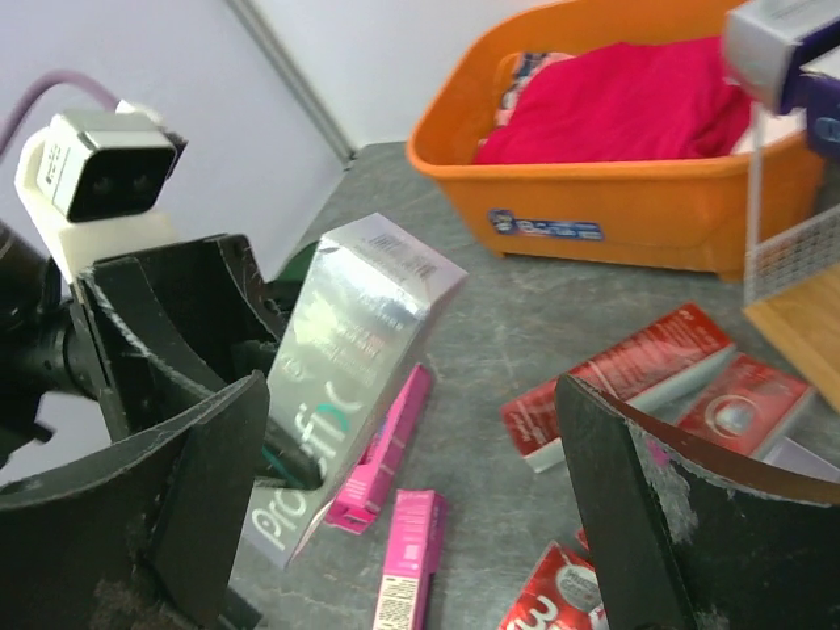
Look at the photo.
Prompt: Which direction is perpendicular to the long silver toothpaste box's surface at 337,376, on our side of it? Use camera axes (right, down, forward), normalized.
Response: x=-0.41, y=0.33, z=-0.85

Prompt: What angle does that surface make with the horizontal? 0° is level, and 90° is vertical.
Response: 53 degrees.

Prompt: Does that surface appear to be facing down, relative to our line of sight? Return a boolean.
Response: True

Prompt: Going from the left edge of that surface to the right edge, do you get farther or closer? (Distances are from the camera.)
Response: Closer.

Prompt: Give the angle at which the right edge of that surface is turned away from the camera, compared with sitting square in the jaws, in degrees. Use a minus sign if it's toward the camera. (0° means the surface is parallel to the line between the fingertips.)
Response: -25

